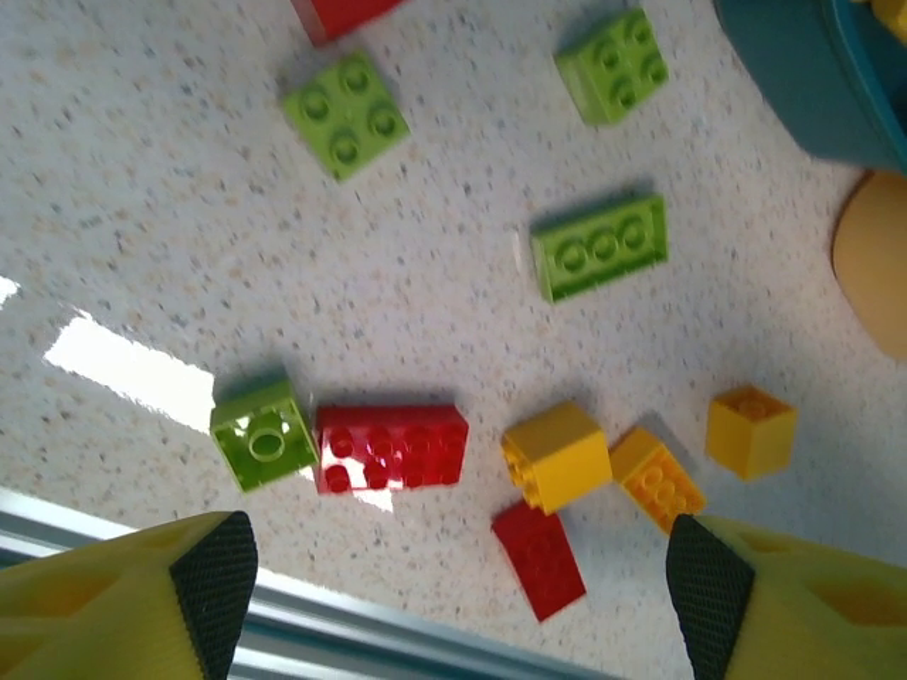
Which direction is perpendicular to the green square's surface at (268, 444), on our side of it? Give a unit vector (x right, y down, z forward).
(0.38, 0.20, -0.90)
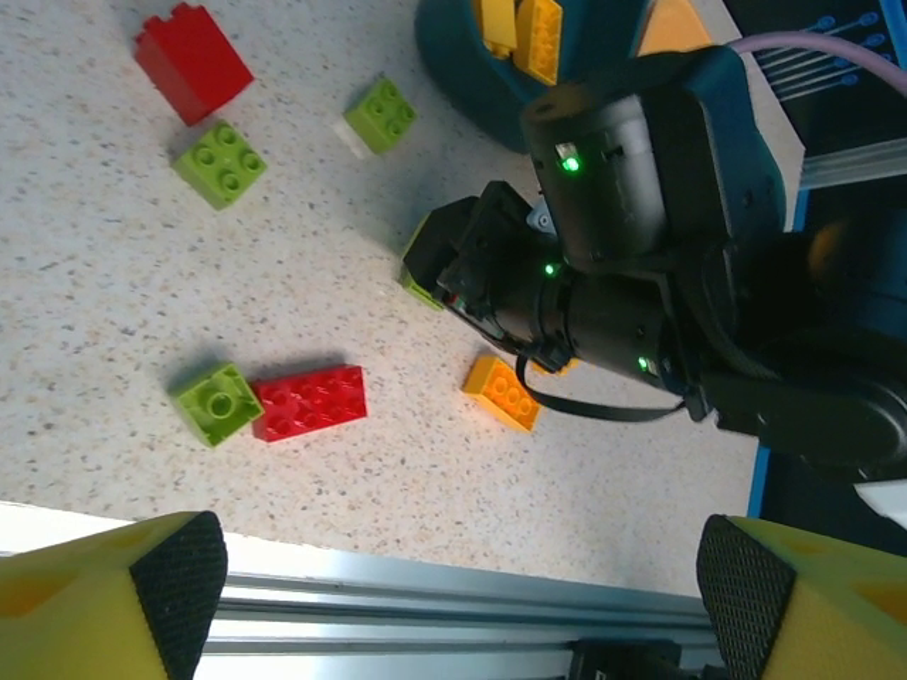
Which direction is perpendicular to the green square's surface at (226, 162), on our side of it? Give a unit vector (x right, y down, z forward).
(0.64, 0.05, -0.77)
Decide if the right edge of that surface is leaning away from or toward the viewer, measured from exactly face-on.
Away
